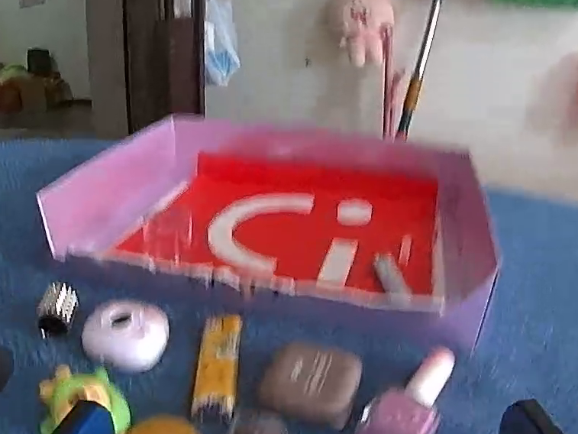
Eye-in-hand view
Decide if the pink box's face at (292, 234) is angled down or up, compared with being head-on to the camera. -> Up
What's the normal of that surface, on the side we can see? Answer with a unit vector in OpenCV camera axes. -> x=0.01, y=-0.88, z=-0.47
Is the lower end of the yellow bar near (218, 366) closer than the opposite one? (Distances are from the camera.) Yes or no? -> Yes
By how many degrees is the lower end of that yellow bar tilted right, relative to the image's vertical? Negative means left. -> -5
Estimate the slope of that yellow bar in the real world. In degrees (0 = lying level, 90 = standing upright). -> 1°
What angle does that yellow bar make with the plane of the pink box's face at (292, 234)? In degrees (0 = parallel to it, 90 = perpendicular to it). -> 1°
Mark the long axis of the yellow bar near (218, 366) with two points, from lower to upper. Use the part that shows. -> (213, 419) and (223, 313)
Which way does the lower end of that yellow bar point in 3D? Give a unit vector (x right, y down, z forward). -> x=0.04, y=0.46, z=-0.89
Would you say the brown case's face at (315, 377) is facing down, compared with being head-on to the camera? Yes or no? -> No
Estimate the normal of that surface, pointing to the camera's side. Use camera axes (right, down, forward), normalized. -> x=0.02, y=-0.88, z=-0.47
